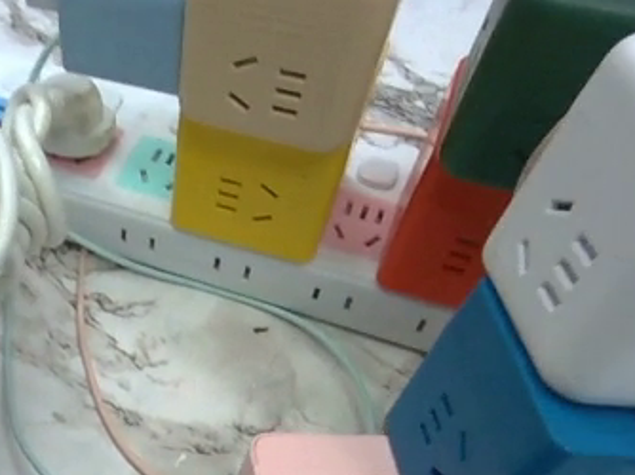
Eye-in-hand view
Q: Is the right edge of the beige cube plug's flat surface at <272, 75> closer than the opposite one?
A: yes
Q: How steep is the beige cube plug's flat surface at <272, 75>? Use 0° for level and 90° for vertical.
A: 85°
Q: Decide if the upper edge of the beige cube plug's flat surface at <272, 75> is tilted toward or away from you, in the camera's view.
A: toward
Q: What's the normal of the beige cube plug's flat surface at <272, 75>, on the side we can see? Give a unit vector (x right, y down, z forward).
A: [-0.20, 0.59, -0.78]
